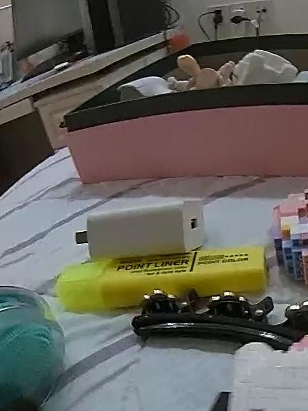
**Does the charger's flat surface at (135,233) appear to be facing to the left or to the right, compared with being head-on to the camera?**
to the left

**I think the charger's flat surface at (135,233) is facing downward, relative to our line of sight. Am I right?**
yes

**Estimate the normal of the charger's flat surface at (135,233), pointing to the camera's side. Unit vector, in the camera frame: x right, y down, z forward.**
[-0.35, 0.07, -0.94]

